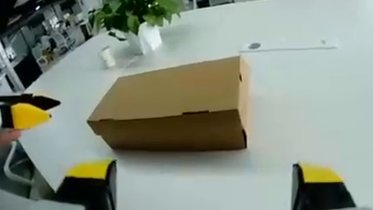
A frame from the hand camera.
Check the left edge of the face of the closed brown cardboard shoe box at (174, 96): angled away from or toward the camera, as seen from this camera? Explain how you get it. Normal (right, down, forward): (-0.33, -0.74, -0.59)
Result: away
